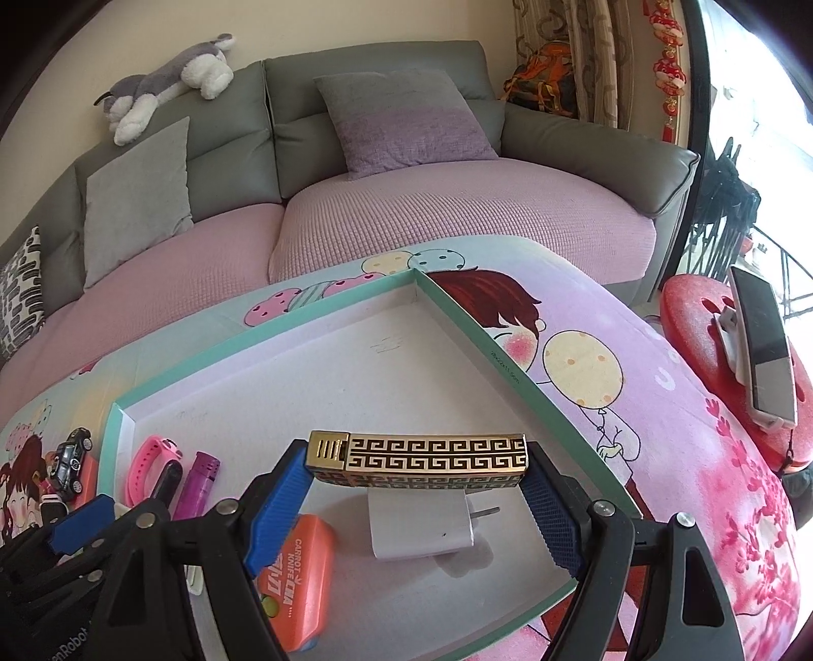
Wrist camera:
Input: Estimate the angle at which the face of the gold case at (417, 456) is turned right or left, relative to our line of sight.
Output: 2 deg left
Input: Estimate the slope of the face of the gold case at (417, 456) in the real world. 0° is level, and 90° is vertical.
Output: 5 deg
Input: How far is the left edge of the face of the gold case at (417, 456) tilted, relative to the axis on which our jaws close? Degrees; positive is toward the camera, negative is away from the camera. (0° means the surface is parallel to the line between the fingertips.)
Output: -3
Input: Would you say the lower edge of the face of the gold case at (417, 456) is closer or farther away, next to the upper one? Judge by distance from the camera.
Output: closer
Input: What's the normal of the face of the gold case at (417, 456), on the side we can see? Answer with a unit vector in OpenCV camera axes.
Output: [-0.06, -0.70, -0.71]
